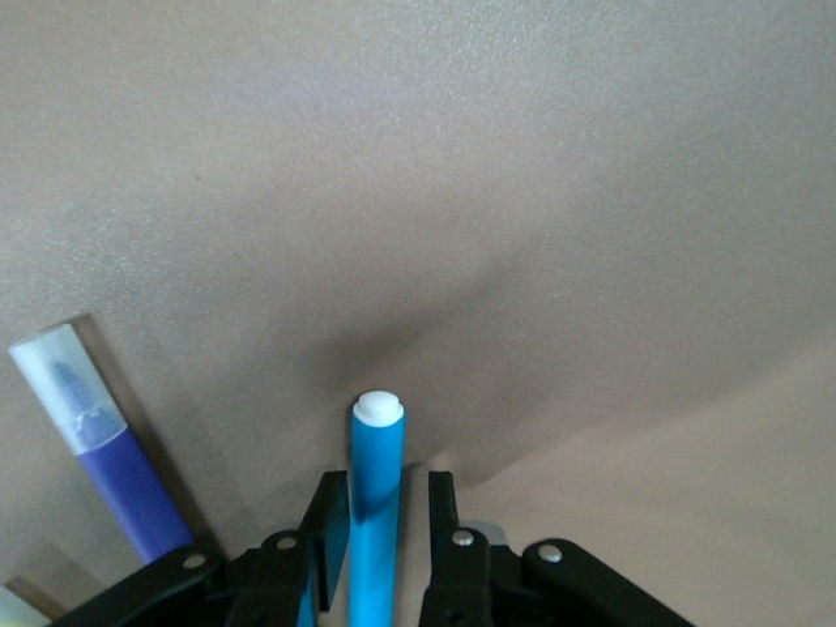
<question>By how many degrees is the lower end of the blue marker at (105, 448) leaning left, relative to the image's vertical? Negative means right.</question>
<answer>-32</answer>
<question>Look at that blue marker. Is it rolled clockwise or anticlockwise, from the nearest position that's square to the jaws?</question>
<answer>Anticlockwise</answer>
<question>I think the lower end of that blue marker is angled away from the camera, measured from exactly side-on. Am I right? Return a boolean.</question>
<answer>True</answer>
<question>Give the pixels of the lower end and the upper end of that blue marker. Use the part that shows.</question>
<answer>(172, 556) and (35, 336)</answer>
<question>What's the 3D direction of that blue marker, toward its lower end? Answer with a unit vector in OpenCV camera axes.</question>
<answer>(0.38, 0.90, 0.23)</answer>
